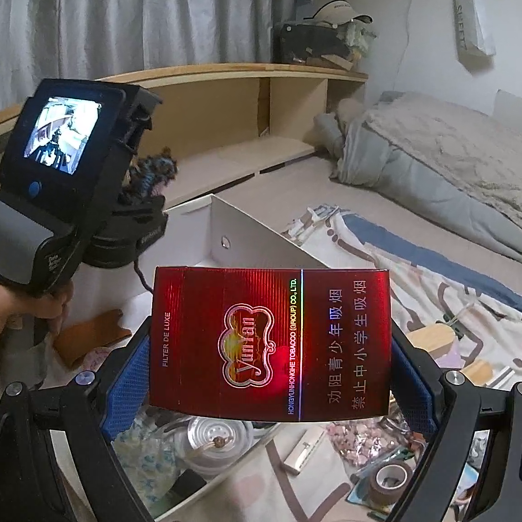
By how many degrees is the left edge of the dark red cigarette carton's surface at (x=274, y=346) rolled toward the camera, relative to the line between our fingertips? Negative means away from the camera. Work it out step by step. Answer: Normal (right, down, forward): [-0.09, -0.27, -0.96]
Line between the fingertips: [1.00, 0.00, -0.03]
Result: -3
